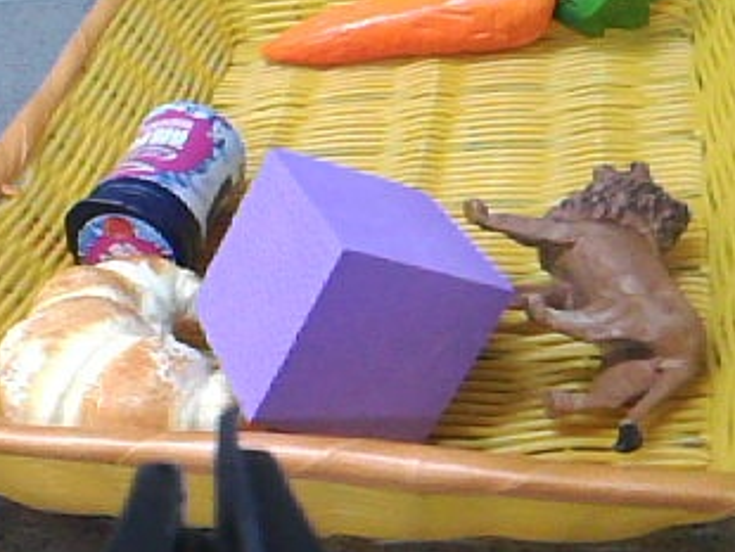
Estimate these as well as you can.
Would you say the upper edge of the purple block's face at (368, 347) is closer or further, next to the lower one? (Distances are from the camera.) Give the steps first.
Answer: Normal (right, down, forward): (0.38, 0.50, -0.78)
Result: Closer
